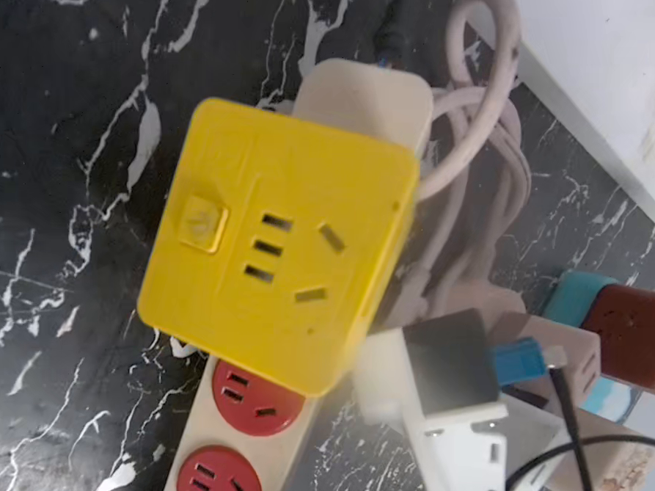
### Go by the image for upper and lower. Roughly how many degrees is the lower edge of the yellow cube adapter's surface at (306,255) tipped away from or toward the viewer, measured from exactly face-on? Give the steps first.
Normal (right, down, forward): (-0.06, -0.12, -0.99)
Result: toward by 6°

